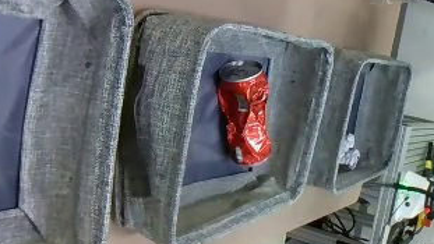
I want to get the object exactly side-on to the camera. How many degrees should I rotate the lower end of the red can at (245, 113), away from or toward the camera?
Turn it 29 degrees toward the camera.
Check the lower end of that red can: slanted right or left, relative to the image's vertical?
Right.
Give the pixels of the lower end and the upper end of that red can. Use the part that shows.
(252, 165) and (238, 60)
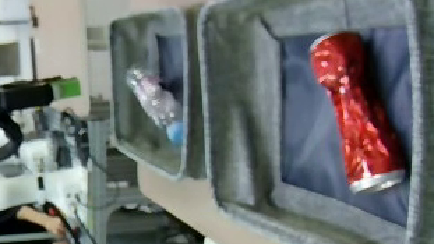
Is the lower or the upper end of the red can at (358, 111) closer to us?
Lower.
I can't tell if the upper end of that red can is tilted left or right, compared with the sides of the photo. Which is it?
Left.
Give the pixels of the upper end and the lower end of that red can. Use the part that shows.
(329, 34) and (381, 190)
